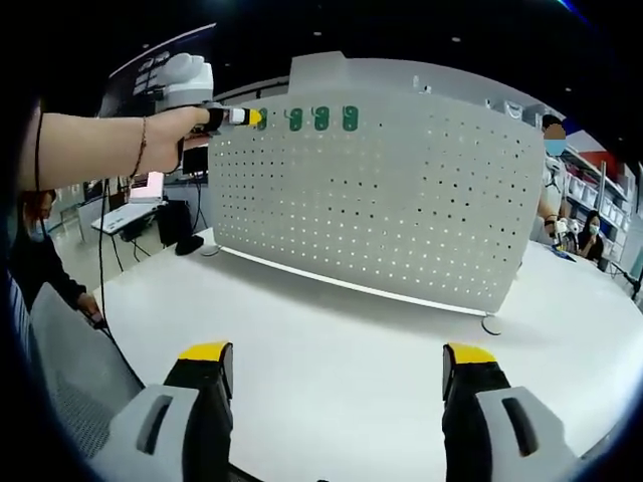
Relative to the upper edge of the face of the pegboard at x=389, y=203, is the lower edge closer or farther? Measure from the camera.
farther
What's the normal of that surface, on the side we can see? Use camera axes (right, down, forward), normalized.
(-0.41, 0.34, -0.85)
